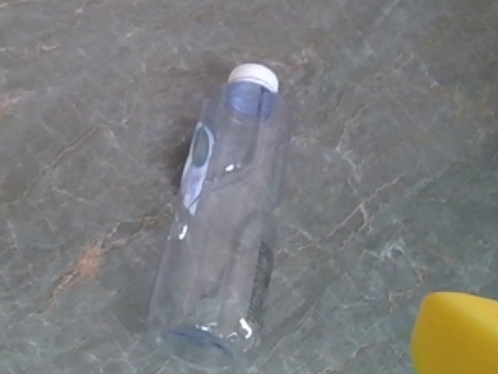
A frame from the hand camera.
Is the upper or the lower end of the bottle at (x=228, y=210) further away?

the upper end

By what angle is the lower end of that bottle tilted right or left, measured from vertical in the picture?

12 deg left

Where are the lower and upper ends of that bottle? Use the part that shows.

(x=195, y=364) and (x=259, y=64)

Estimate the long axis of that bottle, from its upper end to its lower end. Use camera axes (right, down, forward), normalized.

x=-0.16, y=0.79, z=-0.59

